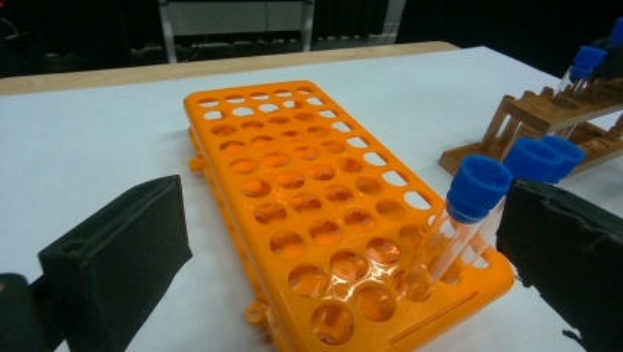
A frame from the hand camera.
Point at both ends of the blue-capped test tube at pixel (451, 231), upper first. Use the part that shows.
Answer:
(495, 161) and (408, 299)
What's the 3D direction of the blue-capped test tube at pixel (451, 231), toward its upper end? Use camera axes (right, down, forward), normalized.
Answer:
[0.05, -0.70, -0.72]
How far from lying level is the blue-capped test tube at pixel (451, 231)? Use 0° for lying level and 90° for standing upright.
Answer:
84°
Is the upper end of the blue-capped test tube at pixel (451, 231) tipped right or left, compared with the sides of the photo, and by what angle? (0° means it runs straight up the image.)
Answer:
right by 32°
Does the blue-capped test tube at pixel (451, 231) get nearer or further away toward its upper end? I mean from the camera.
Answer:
nearer
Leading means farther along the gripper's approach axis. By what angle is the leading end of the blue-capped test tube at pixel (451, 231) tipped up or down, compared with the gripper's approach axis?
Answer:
down by 62°
